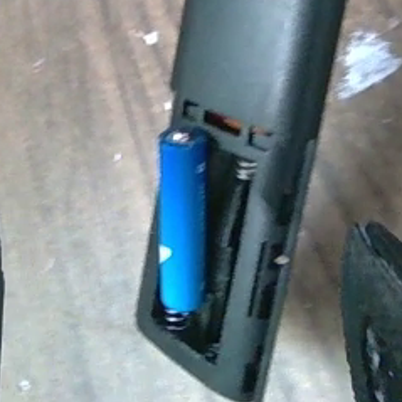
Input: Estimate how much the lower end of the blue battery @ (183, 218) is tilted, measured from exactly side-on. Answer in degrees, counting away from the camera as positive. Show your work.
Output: Ends: lower (182, 313); upper (183, 130)
Axis, upper to lower (right, down, forward): (-0.02, 0.87, 0.49)
Result: 31
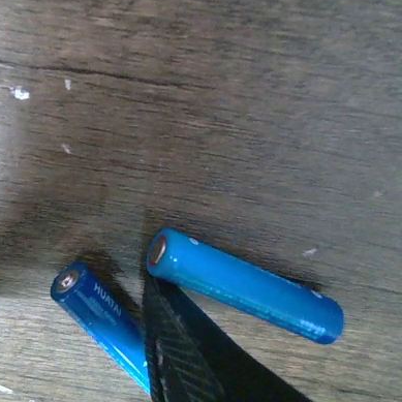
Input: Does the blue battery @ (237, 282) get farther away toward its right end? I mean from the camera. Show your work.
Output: Ends: right (343, 329); left (150, 245)
Axis, left to right (right, down, forward): (0.83, 0.38, 0.41)
Result: Yes.
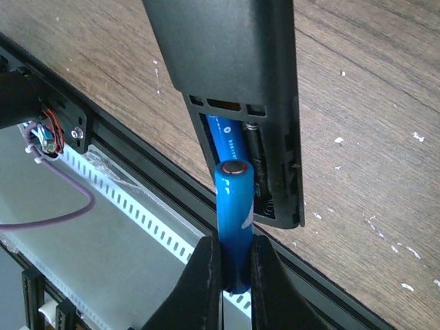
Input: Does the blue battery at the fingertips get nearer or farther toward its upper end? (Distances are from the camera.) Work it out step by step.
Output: Ends: upper (235, 160); lower (236, 293)
Axis, lower to upper (right, down, forward): (-0.03, -0.88, -0.47)
Result: Nearer.
